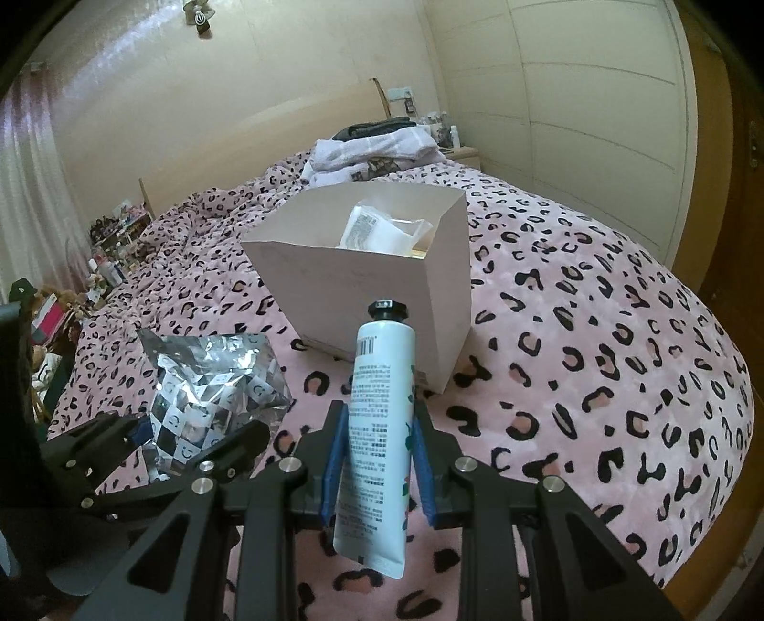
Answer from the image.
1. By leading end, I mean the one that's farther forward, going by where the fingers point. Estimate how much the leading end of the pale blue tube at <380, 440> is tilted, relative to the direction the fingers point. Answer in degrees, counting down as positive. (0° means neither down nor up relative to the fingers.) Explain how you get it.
Ends: upper <392, 300>; lower <366, 577>
Axis, lower to upper (right, down, forward): (0.08, -0.94, 0.34)
Fingers: (-0.02, -0.19, 0.98)
Result: -59
